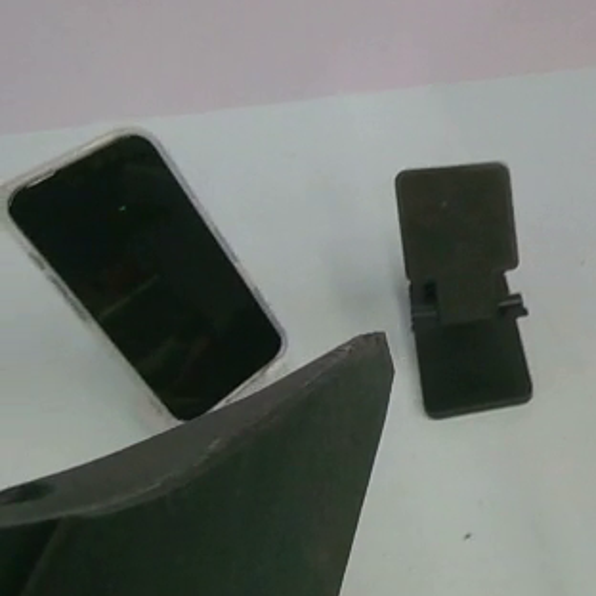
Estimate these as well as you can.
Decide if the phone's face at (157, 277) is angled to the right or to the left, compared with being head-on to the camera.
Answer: right
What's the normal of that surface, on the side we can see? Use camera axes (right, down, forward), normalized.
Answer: x=0.44, y=0.14, z=-0.89
